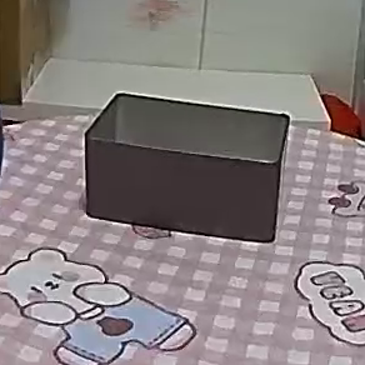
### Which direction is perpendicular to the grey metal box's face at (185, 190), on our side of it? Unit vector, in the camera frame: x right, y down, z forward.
[-0.18, 0.44, -0.88]

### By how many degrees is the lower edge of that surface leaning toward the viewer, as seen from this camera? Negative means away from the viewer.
-27

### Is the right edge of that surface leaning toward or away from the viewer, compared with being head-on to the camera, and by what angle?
11° toward.

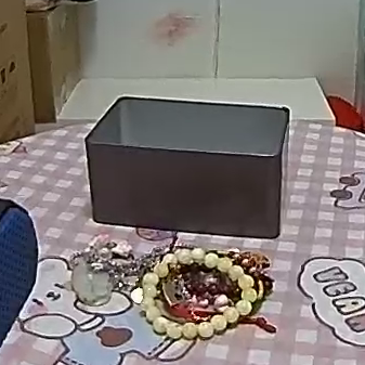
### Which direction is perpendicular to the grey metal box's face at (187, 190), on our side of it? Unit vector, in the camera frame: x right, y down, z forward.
[-0.20, 0.45, -0.87]

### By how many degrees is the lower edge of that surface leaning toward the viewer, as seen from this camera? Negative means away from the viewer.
-28

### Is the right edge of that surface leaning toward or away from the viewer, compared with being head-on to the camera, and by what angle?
13° toward.

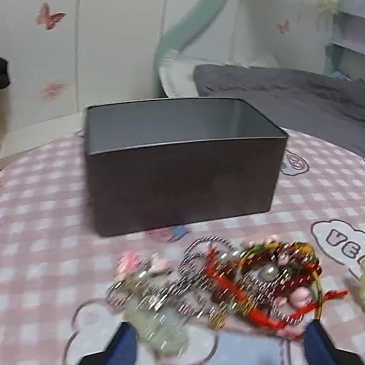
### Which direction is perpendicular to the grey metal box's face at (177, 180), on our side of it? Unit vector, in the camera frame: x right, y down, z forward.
[0.25, 0.53, -0.81]

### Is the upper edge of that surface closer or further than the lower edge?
Closer.

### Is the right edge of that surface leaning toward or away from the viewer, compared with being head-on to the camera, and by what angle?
17° away.

